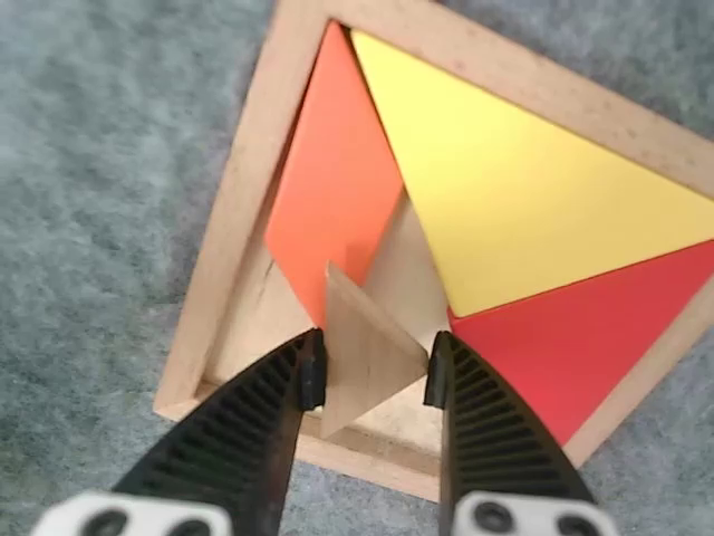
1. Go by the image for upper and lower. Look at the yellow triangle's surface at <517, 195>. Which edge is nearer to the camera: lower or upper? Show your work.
Normal (right, down, forward): x=-0.02, y=0.45, z=-0.89
Result: the upper edge
